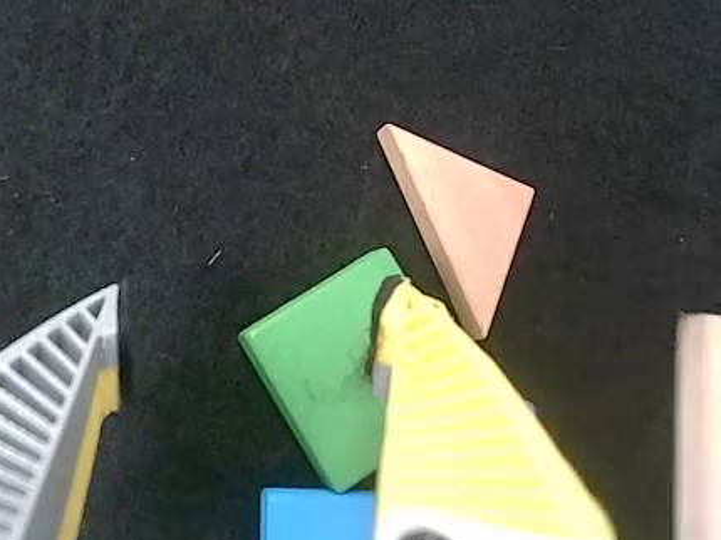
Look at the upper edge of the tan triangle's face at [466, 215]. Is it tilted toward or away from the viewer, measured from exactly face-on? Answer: Away from the viewer.
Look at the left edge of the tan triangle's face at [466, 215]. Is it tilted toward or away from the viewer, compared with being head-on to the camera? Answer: Toward the viewer.
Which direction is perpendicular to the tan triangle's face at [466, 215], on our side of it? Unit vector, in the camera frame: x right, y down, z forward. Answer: (0.32, -0.11, -0.94)
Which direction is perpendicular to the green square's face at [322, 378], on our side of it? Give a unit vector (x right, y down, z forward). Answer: (0.28, -0.09, -0.96)
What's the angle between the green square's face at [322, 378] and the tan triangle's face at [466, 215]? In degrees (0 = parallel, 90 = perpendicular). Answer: 2 degrees.
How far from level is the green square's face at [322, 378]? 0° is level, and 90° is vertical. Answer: 2 degrees.
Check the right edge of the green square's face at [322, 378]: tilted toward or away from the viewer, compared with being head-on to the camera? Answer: Away from the viewer.
